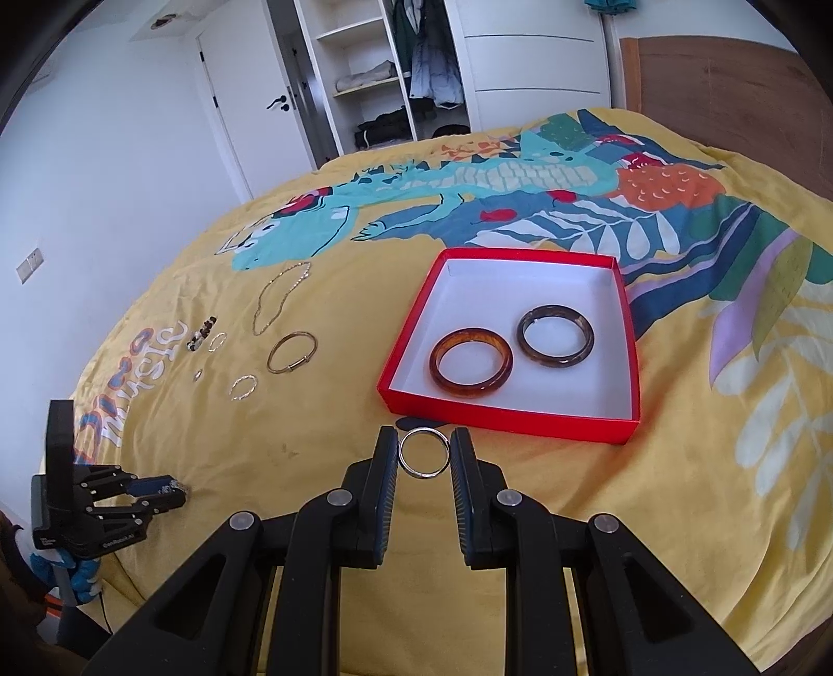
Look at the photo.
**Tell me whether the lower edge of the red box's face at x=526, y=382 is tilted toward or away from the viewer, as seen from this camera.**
Toward the viewer.

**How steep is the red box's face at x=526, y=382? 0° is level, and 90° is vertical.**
2 deg.

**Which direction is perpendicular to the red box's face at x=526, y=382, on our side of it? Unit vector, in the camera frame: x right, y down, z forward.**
x=-0.24, y=-0.68, z=-0.70

